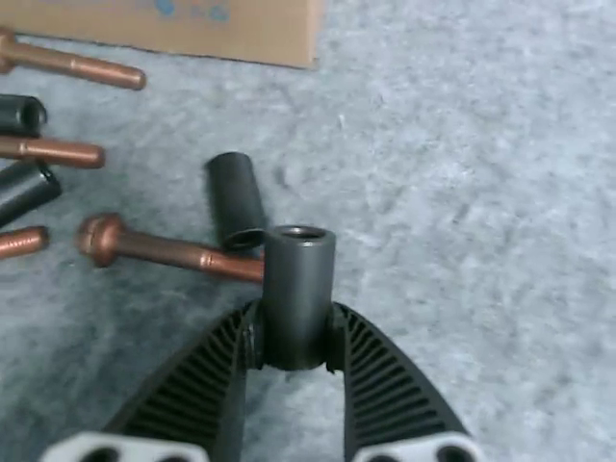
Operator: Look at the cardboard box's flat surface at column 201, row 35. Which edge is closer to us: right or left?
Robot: Right.
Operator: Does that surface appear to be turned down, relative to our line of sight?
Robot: Yes.
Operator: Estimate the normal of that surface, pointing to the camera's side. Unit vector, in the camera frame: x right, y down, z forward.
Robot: [-0.17, 0.92, -0.35]
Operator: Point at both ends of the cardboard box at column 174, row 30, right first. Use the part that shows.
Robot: column 320, row 41 and column 0, row 21
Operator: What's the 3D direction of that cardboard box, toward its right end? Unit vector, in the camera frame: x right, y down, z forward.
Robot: [0.98, 0.13, -0.15]
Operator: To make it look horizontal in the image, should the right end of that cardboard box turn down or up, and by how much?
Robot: Turn it up by 4 degrees.
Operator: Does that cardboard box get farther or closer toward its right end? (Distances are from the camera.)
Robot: Closer.
